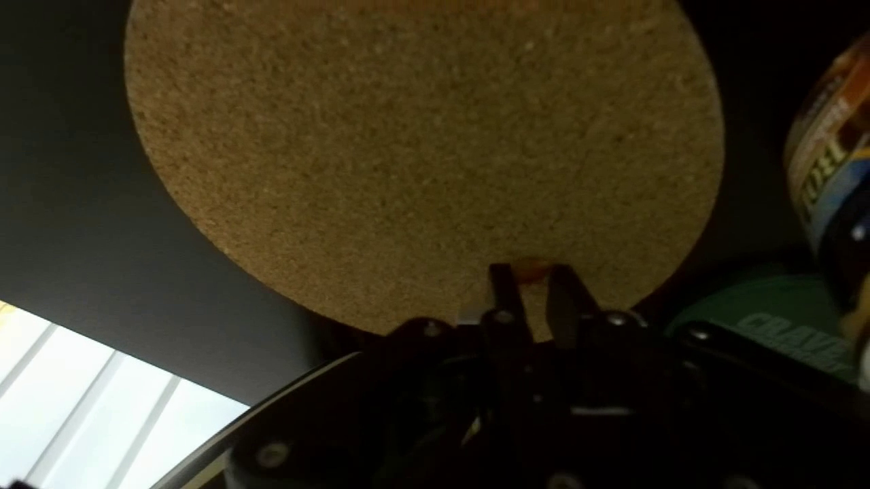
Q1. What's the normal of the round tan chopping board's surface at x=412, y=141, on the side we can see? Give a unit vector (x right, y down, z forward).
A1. x=-0.19, y=0.74, z=-0.64

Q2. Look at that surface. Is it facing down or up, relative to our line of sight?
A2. down

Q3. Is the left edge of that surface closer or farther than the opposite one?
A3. farther

